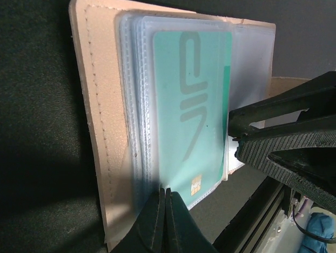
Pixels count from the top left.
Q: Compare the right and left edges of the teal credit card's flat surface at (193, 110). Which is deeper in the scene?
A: The right edge.
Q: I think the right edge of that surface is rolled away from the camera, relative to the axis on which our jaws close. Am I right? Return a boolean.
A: True
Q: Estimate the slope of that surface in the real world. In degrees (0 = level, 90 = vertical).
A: 2 deg.
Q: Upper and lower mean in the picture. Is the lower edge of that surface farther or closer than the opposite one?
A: Farther.
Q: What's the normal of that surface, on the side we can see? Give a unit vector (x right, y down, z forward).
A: [0.72, 0.21, -0.66]
